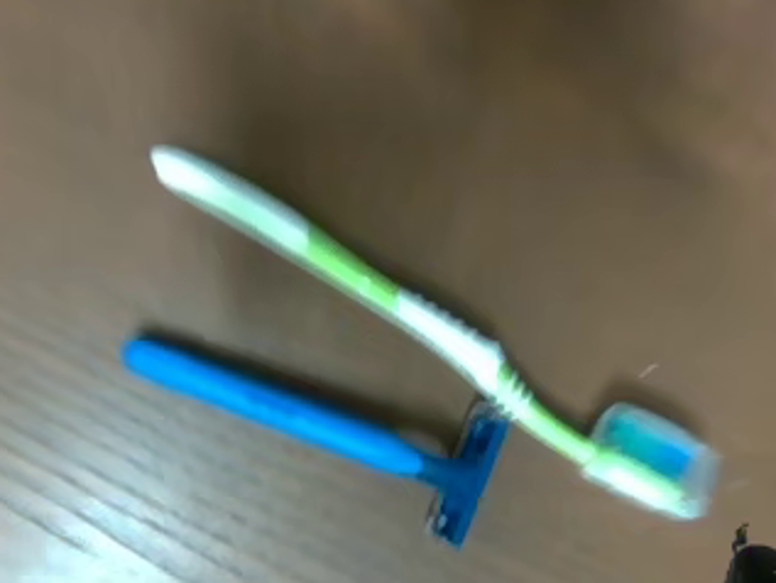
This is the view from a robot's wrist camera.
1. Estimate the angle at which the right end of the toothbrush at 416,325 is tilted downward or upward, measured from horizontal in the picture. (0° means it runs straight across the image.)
36 degrees downward.
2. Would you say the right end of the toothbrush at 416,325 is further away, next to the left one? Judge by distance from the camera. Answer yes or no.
Yes.
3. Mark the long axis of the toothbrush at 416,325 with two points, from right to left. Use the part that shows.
694,525 and 158,139
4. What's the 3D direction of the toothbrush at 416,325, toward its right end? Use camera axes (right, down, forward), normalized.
x=0.81, y=0.58, z=0.08
